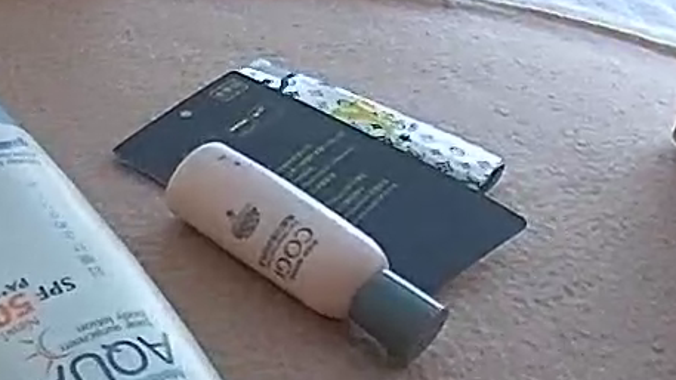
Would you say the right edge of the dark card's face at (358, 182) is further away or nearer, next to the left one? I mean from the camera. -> Further away.
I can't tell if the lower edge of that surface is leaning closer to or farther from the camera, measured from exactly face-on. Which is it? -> Closer.
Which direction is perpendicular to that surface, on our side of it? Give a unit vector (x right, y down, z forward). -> x=0.12, y=-0.72, z=-0.69
